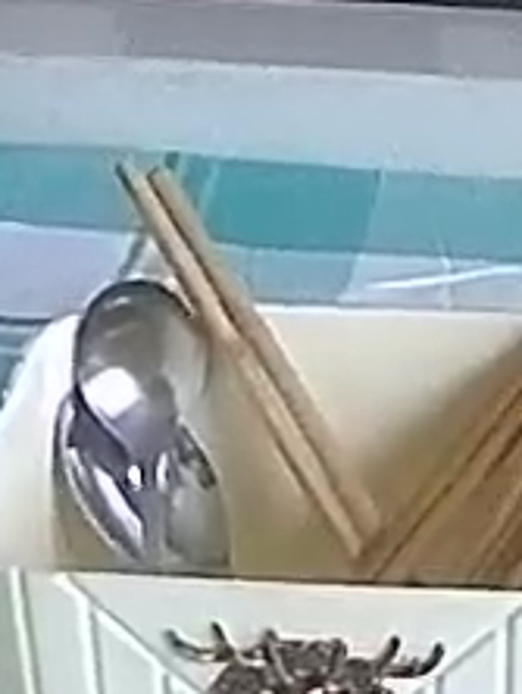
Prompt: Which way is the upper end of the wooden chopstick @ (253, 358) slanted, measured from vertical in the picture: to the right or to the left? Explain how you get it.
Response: Ends: upper (136, 160); lower (372, 555)
Result: To the left

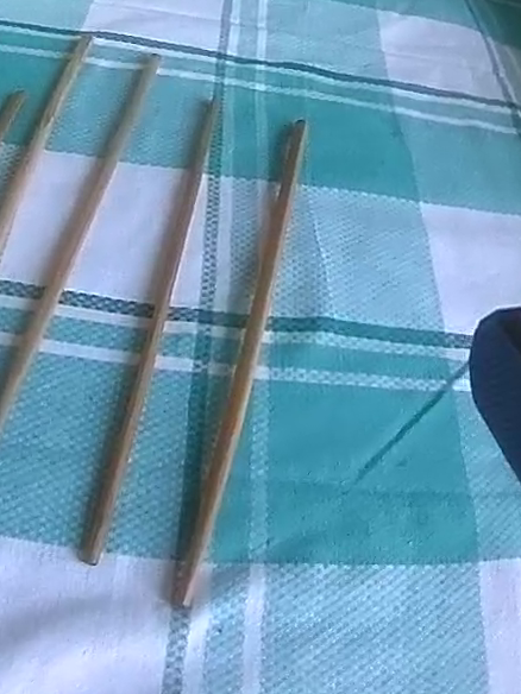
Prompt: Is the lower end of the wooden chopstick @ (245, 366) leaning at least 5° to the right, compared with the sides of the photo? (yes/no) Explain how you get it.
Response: Ends: lower (180, 606); upper (299, 120)
Result: No

